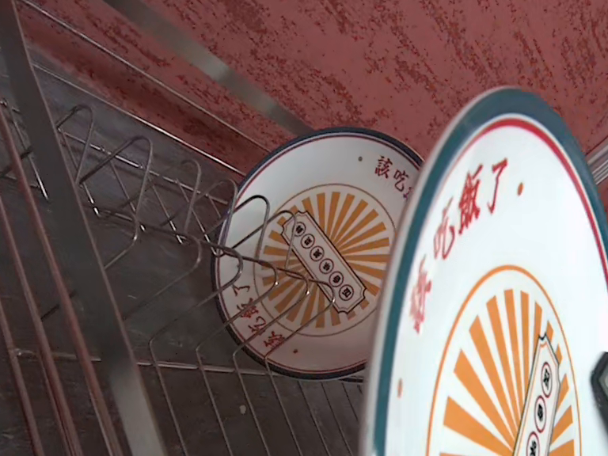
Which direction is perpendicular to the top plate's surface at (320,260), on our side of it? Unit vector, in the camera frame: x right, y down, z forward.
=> [-0.37, -0.43, -0.83]
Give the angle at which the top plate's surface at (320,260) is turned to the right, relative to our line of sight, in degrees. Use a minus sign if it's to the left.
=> -22
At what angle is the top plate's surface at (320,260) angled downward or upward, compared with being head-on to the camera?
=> Upward by 24°.
